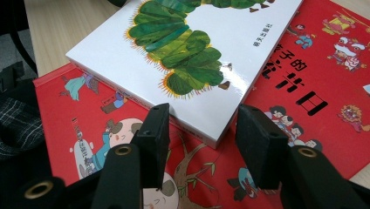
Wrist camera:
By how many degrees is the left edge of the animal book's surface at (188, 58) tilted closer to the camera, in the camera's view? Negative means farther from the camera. -6
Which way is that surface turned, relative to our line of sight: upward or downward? upward
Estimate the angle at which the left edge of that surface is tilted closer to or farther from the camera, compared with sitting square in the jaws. 6° farther from the camera
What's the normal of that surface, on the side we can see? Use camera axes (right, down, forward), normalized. x=-0.10, y=-0.49, z=-0.86
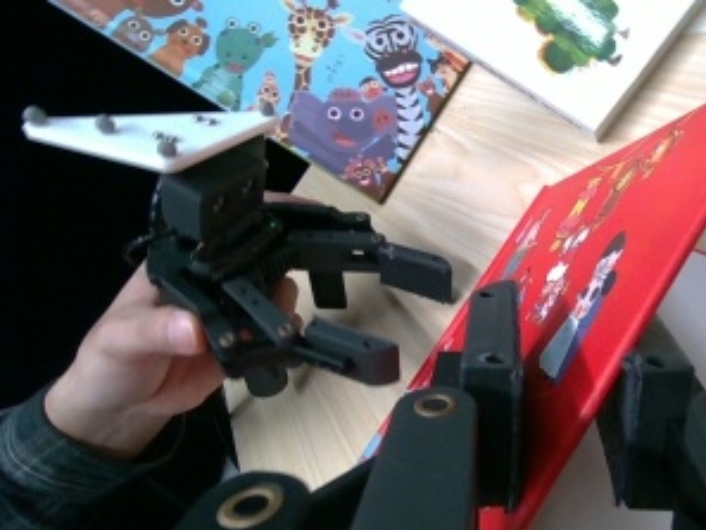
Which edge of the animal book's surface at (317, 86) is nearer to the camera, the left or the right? the right edge
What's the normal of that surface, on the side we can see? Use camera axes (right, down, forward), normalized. x=-0.09, y=-0.05, z=-0.99
